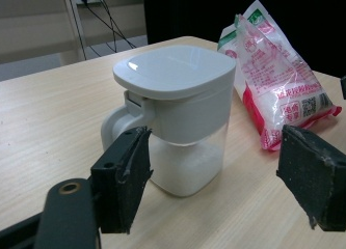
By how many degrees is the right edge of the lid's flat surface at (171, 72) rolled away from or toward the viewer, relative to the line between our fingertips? 2° away
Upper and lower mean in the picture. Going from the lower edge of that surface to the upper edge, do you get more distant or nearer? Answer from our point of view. more distant
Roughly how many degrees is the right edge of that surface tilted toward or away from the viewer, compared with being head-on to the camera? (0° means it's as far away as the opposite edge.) 4° toward
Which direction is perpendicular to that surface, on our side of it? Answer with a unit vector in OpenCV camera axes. x=-0.04, y=-0.80, z=-0.60
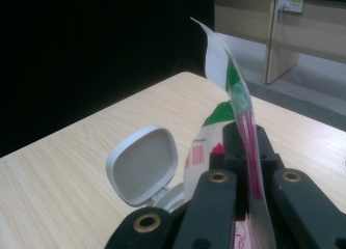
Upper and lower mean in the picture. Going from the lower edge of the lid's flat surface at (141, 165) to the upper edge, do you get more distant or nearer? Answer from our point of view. nearer
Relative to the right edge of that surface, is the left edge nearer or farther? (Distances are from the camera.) nearer
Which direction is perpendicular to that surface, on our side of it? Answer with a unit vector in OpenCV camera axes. x=0.72, y=0.36, z=-0.59
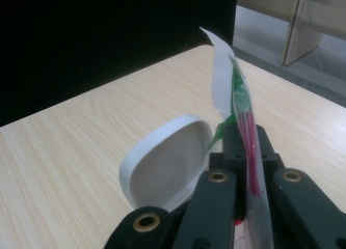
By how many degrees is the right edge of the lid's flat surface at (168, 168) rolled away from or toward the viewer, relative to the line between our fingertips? 51° away
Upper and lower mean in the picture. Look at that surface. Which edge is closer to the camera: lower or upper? upper
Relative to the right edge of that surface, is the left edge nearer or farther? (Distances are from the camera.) nearer
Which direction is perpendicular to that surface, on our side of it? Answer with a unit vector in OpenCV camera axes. x=0.68, y=0.48, z=-0.55
